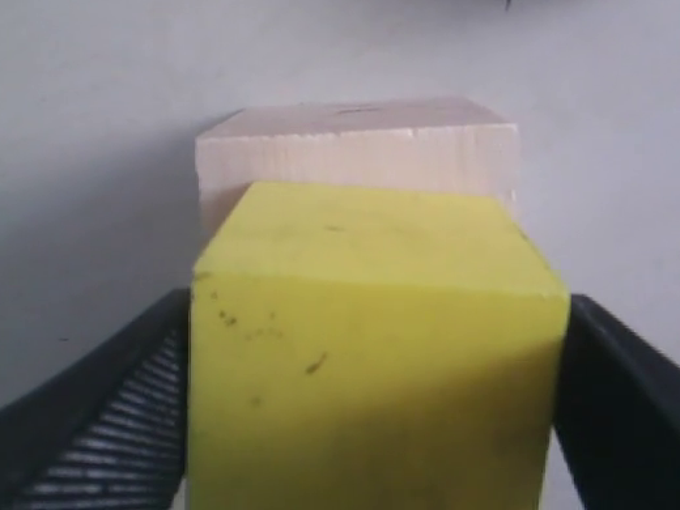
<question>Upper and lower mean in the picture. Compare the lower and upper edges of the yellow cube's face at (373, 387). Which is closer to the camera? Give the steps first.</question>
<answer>Normal (right, down, forward): (-0.03, 0.30, -0.95)
Result: upper</answer>
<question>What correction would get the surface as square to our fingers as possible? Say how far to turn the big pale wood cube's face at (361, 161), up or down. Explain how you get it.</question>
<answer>Normal (right, down, forward): (-0.02, 0.28, -0.96)
Fingers: (0.06, -0.47, 0.88)
Result: turn it down by 12°</answer>
